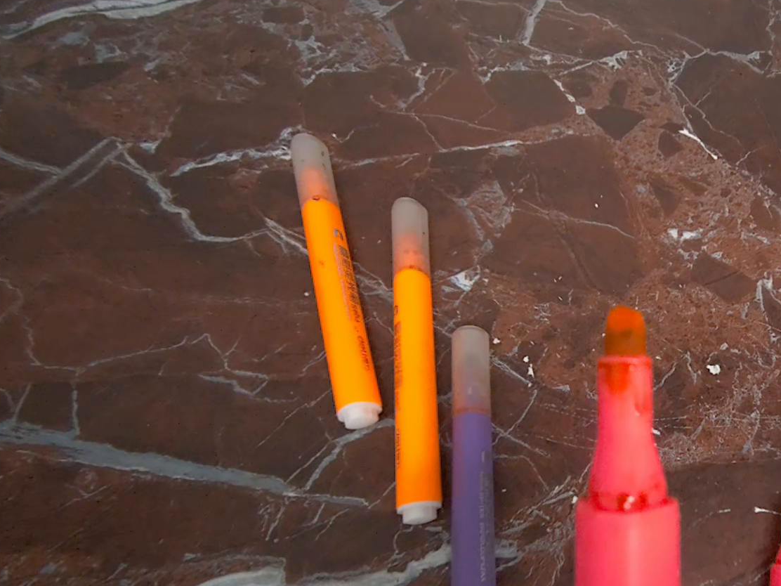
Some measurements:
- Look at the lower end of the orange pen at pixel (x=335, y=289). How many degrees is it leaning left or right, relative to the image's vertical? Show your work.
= Ends: lower (x=362, y=427); upper (x=303, y=133)
Result: right by 11°
